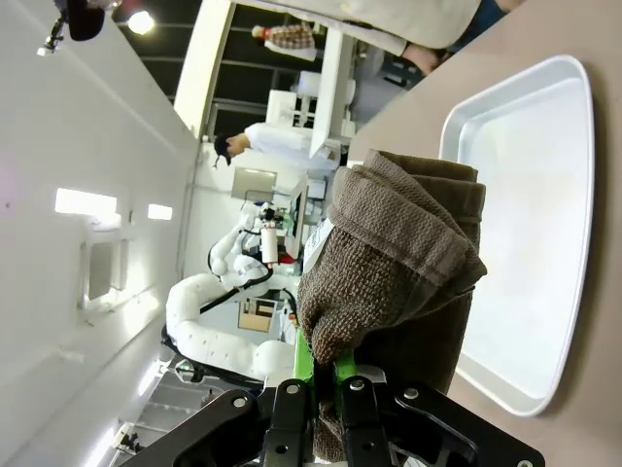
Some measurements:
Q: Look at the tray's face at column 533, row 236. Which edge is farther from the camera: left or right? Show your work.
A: Normal (right, down, forward): (-0.98, -0.13, -0.15)
Result: Left
